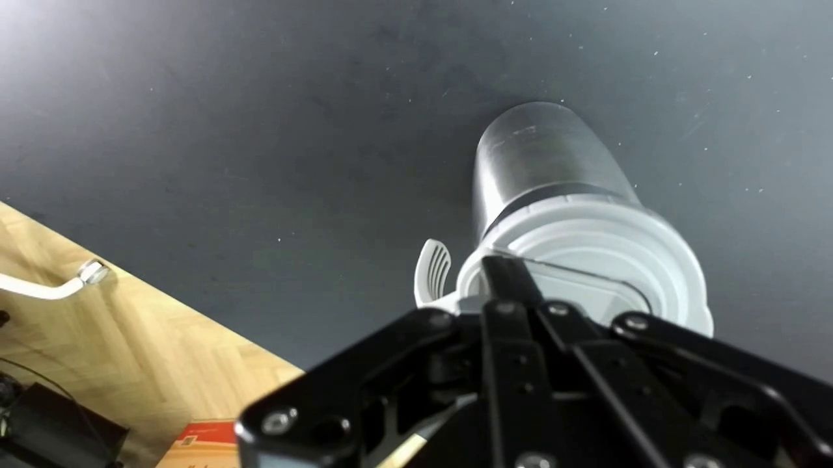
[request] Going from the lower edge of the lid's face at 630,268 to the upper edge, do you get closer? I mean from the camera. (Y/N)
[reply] Y
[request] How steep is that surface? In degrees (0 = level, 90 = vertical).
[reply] 12°
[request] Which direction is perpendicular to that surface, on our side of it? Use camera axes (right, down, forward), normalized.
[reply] x=-0.07, y=0.22, z=-0.97
